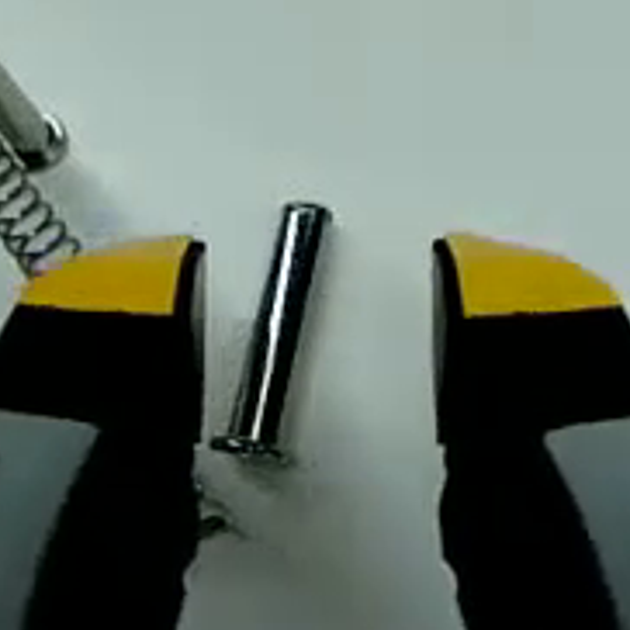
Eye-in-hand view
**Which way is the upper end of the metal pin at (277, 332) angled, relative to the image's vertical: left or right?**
Right

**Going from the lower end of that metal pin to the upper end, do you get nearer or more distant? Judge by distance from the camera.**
More distant

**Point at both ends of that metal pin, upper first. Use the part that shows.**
(307, 203) and (247, 459)

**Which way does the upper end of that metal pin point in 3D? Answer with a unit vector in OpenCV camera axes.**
x=0.19, y=-0.95, z=0.26

